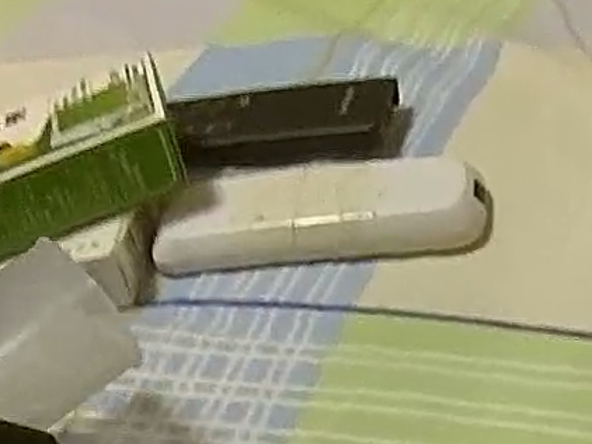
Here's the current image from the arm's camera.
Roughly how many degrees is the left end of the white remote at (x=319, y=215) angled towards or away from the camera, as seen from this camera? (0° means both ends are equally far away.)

13 degrees away

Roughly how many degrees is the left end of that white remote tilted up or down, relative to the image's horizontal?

7 degrees down

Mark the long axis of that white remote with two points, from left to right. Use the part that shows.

(x=150, y=239) and (x=490, y=197)

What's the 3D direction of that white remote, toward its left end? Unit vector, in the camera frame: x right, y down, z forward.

(-0.97, 0.11, 0.24)

